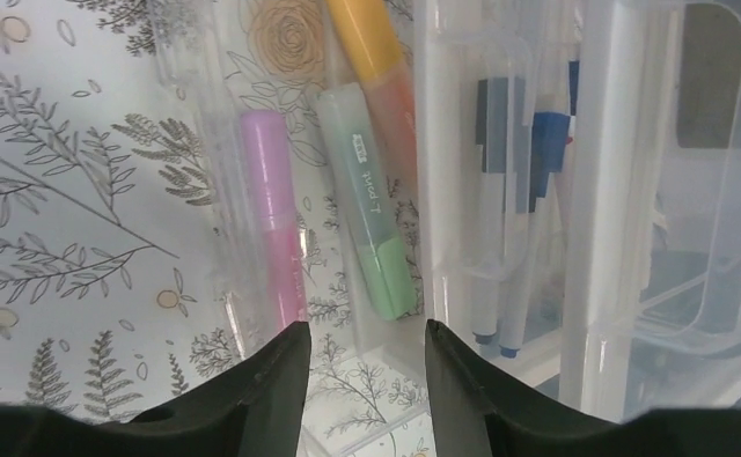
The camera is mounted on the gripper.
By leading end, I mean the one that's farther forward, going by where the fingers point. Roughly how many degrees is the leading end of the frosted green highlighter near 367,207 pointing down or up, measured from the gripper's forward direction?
up by 60 degrees

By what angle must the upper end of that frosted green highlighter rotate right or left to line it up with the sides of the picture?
turn it right by 15 degrees

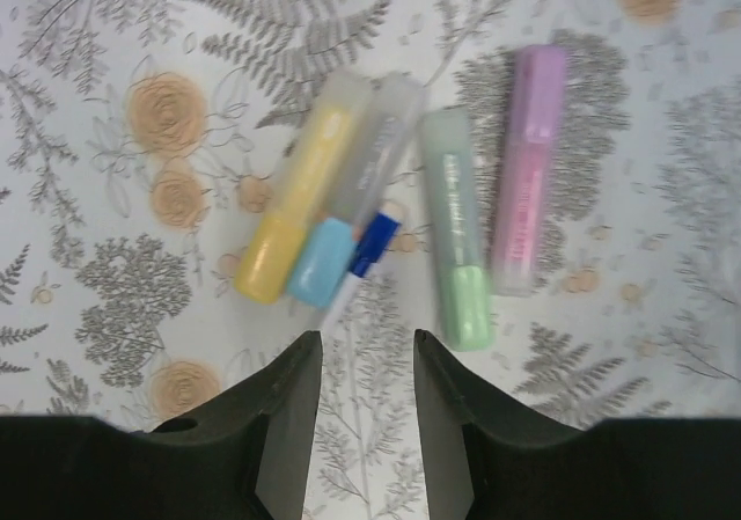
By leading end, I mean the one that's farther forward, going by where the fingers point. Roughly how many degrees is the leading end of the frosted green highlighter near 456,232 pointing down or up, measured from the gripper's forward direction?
up by 46 degrees

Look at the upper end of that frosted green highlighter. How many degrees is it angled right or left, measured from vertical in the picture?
left by 7 degrees

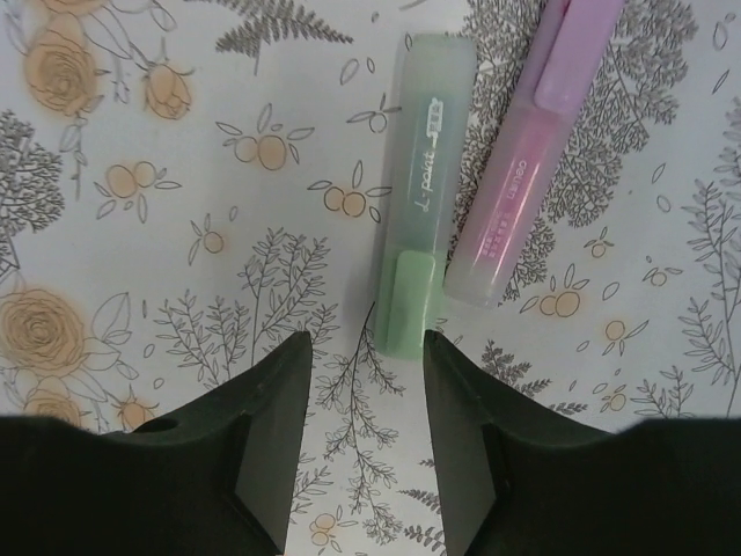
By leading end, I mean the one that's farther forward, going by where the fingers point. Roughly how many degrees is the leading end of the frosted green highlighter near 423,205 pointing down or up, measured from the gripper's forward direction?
up by 47 degrees

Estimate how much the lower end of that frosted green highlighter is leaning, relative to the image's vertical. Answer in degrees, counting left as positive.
7

